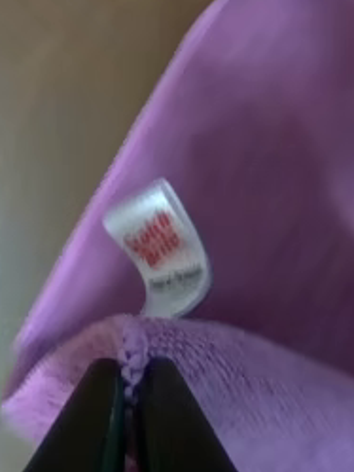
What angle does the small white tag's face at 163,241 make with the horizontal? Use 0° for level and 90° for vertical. 11 degrees
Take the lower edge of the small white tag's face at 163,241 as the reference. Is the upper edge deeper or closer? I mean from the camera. Closer
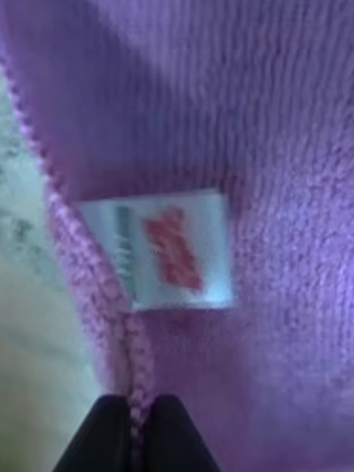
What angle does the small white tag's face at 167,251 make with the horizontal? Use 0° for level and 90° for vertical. 7 degrees
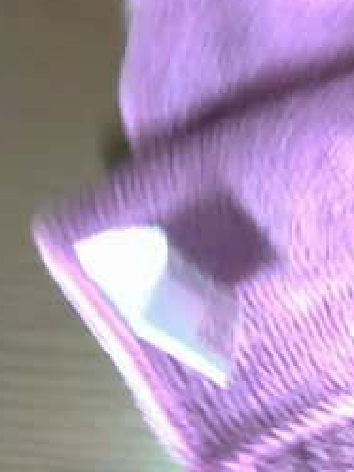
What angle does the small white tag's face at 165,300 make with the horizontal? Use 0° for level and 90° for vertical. 3 degrees
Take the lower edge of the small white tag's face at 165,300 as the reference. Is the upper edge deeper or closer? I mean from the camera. Closer
